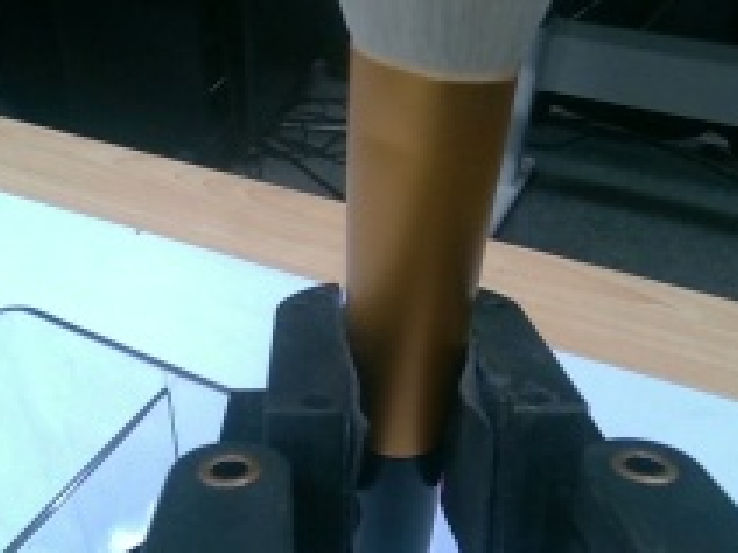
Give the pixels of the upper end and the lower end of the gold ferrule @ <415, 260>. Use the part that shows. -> <439, 57> and <392, 457>
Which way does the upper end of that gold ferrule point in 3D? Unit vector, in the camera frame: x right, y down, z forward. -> x=0.06, y=-0.84, z=-0.54
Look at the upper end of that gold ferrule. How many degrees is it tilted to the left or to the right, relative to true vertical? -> left by 1°
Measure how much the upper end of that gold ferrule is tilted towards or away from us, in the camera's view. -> towards by 33°
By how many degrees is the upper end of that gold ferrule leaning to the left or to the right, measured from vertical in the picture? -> right by 7°
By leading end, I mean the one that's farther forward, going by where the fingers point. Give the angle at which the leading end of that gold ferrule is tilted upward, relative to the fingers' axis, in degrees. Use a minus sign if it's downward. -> -73
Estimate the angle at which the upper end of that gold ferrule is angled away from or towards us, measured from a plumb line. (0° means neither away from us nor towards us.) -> away by 4°
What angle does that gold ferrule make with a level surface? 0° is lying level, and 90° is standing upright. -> 86°
